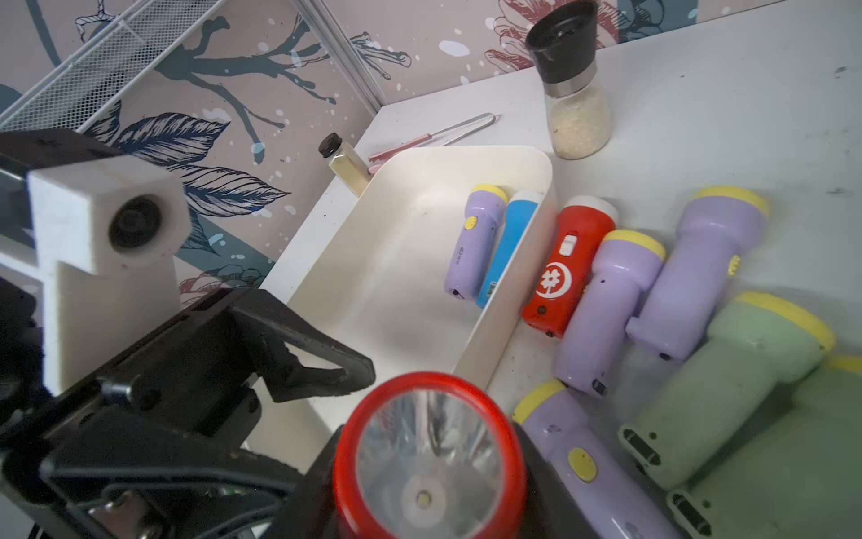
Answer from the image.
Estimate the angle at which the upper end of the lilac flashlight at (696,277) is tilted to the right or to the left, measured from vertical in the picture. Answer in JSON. {"direction": "right", "degrees": 28}
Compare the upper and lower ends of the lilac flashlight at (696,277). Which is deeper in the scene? Upper.
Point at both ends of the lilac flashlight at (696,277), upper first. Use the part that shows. (744,189) and (655,354)
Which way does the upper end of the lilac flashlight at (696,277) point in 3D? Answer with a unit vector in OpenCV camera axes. x=0.57, y=-0.82, z=0.10
